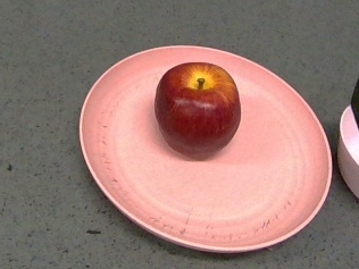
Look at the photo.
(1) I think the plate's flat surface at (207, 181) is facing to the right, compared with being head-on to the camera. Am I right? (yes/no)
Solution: Yes
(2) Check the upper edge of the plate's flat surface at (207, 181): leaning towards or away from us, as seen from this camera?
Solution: Away
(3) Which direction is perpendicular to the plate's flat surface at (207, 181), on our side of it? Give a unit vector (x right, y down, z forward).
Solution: (0.15, -0.62, -0.77)
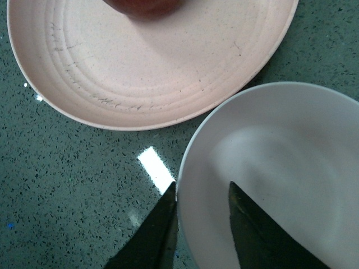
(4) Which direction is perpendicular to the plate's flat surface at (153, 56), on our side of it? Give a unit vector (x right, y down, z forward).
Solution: (-0.17, -0.18, -0.97)
